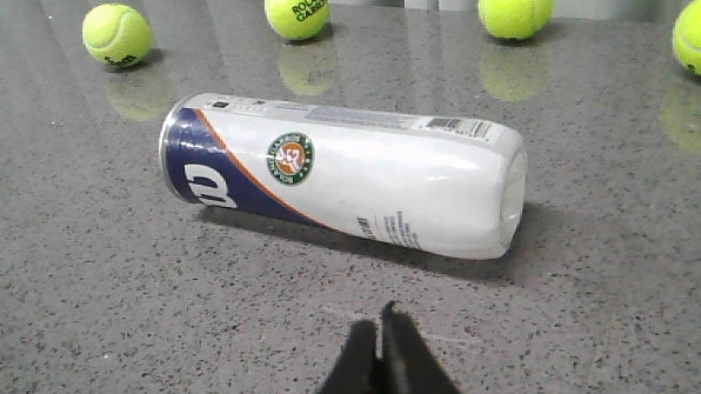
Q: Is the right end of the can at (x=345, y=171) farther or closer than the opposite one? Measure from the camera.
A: closer
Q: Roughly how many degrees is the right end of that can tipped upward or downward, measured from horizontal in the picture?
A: down by 11°
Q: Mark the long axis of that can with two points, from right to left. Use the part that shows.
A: (x=522, y=206) and (x=160, y=135)
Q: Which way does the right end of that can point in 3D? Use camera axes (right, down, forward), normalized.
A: [0.90, 0.19, -0.40]
